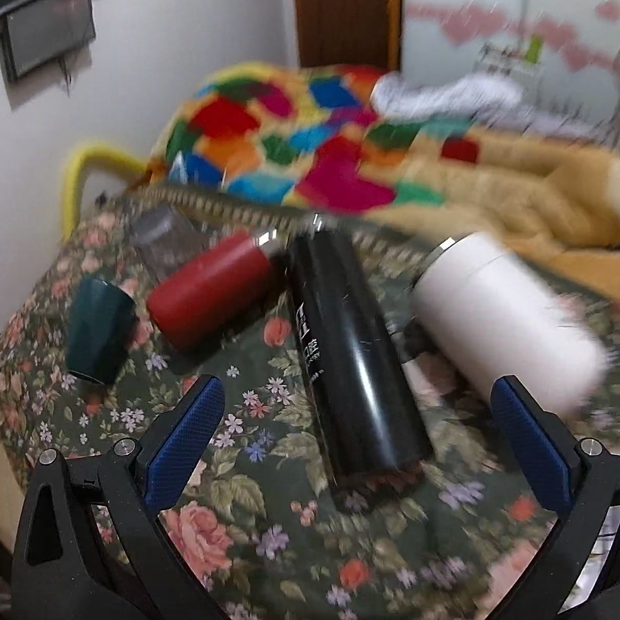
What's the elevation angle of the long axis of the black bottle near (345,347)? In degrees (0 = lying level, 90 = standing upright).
2°.
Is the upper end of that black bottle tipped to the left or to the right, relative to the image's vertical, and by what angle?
18° left.
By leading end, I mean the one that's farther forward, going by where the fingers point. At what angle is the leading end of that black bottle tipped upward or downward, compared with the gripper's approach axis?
39° up.
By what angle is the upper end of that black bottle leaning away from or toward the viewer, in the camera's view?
30° away.
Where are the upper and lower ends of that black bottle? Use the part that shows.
(306,218) and (388,474)
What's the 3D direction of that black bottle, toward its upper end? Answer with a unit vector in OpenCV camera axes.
(-0.21, -0.81, 0.55)
